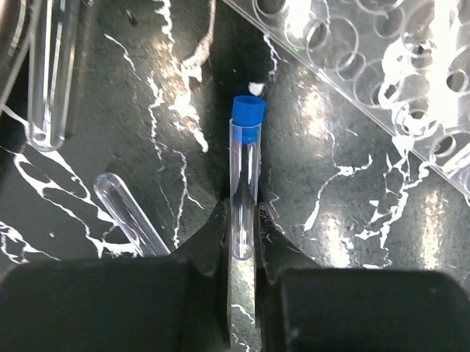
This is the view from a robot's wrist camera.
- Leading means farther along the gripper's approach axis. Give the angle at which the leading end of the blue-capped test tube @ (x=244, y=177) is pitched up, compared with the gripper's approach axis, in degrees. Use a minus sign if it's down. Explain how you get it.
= Ends: upper (x=247, y=95); lower (x=241, y=259)
Axis, lower to upper (right, down, forward): x=0.02, y=-0.85, z=-0.52
Fingers: x=0.04, y=-0.77, z=0.63
Result: 71
